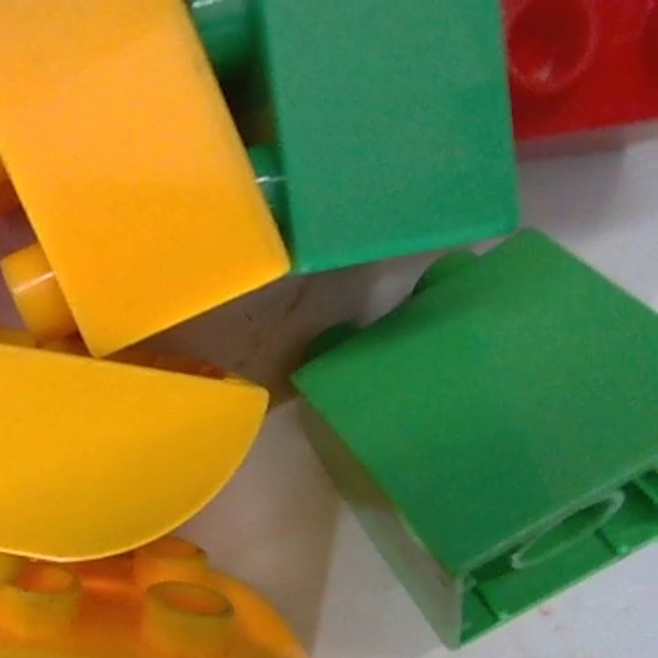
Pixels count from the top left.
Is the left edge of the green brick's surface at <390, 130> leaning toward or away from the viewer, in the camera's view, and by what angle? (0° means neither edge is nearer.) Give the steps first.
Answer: Normal (right, down, forward): (0.31, 0.05, -0.95)
Result: 21 degrees toward the viewer
